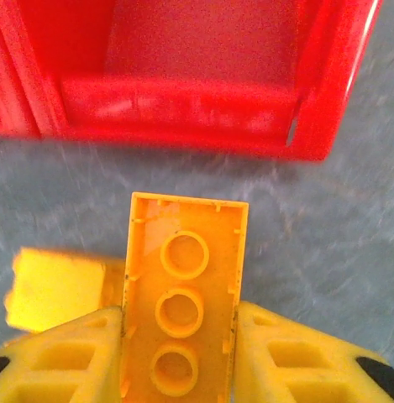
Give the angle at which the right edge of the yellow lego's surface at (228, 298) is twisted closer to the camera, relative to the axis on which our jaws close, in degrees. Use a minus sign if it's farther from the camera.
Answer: 3
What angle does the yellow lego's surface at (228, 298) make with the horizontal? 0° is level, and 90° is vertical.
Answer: 6°
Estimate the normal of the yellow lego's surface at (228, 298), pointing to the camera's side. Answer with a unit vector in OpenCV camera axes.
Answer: [-0.01, -0.08, -1.00]
